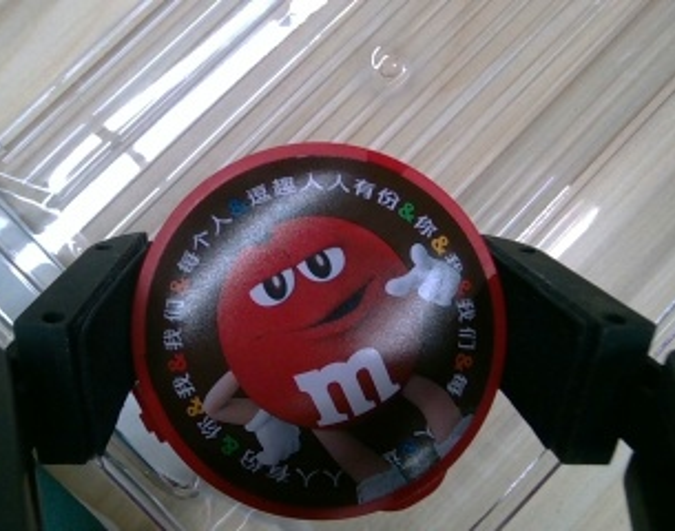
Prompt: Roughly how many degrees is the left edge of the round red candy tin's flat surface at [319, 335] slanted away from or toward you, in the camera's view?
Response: 5 deg toward me.

